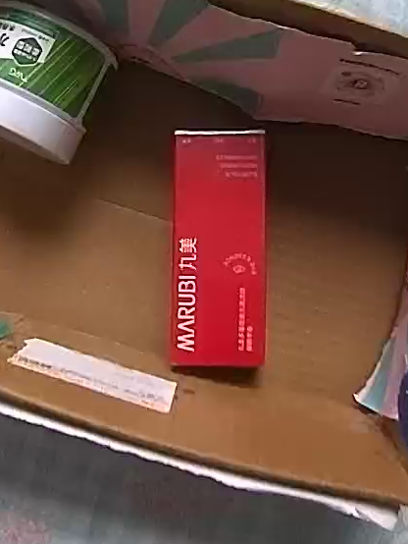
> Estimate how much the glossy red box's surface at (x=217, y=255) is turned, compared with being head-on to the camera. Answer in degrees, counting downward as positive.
-4
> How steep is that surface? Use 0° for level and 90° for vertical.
3°
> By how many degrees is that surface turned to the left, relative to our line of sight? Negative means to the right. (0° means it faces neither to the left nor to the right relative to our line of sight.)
2
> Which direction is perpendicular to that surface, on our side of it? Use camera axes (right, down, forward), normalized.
x=-0.06, y=-0.04, z=-1.00
